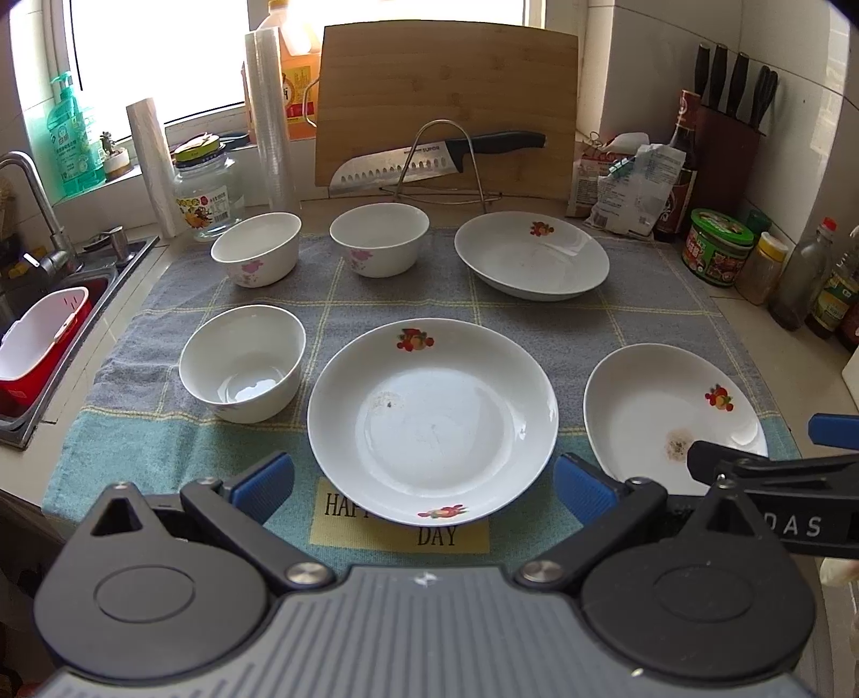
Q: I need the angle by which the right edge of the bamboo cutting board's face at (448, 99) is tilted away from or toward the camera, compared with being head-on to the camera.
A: 2 degrees toward the camera
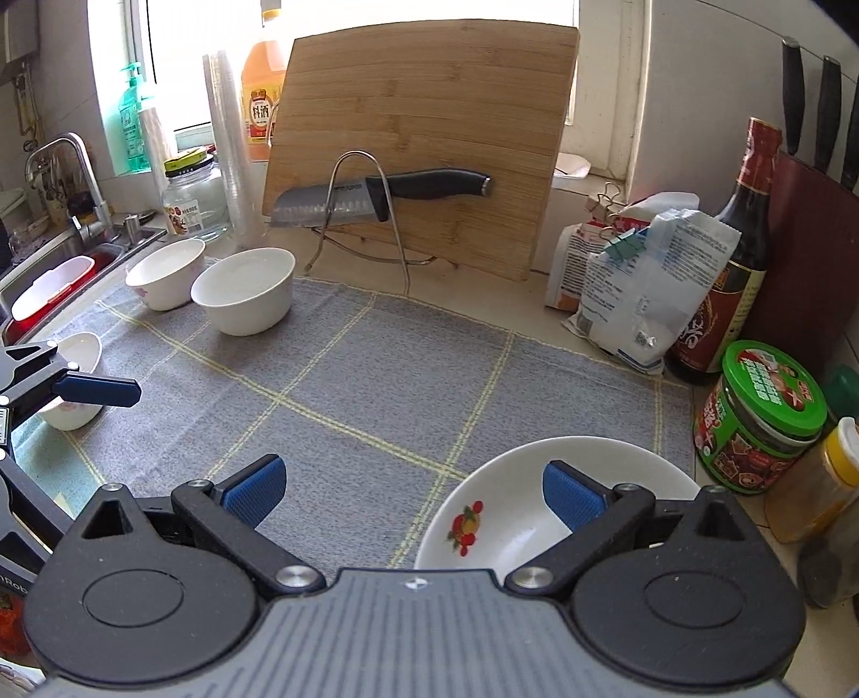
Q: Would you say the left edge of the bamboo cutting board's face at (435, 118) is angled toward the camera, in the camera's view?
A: no
